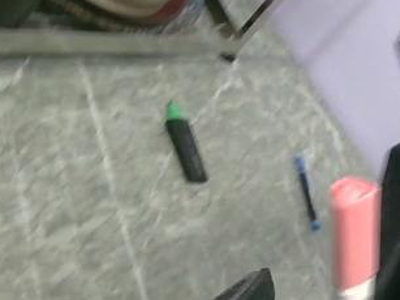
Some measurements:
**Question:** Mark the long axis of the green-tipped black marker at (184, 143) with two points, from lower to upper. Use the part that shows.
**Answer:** (200, 183) and (168, 101)

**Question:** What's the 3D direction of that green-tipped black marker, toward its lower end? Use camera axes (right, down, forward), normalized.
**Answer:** x=0.30, y=0.86, z=-0.42

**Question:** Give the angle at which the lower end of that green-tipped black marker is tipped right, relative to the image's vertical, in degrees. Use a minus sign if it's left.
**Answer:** 21

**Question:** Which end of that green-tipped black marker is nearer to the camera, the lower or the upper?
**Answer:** Lower.

